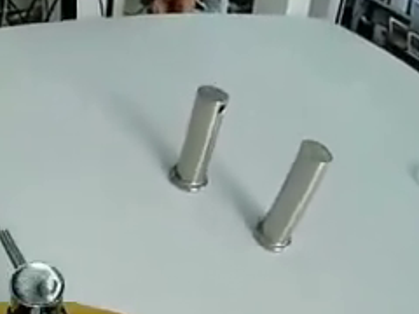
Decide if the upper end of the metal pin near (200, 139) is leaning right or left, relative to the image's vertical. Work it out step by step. Ends: upper (213, 86); lower (185, 190)
Result: right
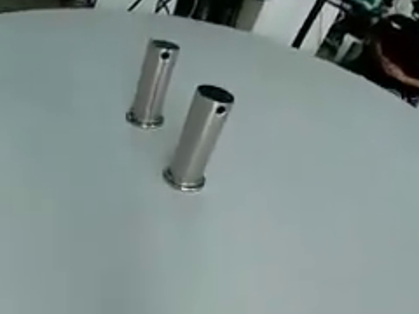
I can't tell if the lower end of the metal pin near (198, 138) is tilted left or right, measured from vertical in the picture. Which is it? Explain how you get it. Ends: lower (178, 189); upper (219, 87)
Result: left
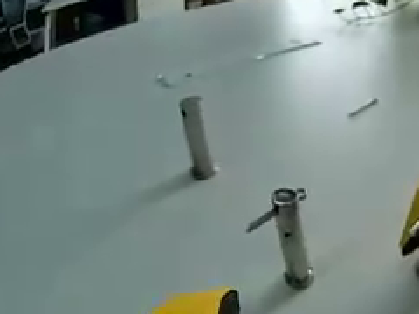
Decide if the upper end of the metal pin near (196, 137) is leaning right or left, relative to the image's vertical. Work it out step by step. Ends: upper (187, 97); lower (206, 178)
Result: left
